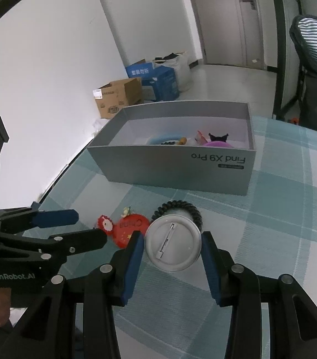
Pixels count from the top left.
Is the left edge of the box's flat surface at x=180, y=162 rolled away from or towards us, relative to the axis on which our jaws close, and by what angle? 16 deg away from us
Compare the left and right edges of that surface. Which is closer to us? the right edge
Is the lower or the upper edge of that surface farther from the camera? the lower edge
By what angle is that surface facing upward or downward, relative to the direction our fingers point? 41 deg downward
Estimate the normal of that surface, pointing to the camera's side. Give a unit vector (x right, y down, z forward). x=-0.32, y=0.76, z=-0.57
